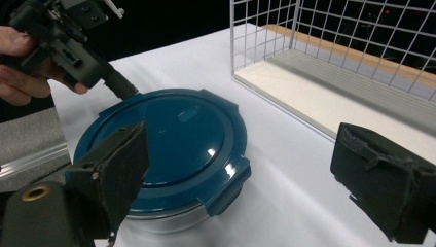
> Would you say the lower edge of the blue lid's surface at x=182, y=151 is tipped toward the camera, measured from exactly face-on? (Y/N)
Y
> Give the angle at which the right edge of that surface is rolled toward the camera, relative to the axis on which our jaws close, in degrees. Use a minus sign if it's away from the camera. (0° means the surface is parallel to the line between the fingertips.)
3
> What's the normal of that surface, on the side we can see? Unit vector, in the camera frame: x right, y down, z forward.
(-0.05, -0.74, -0.67)
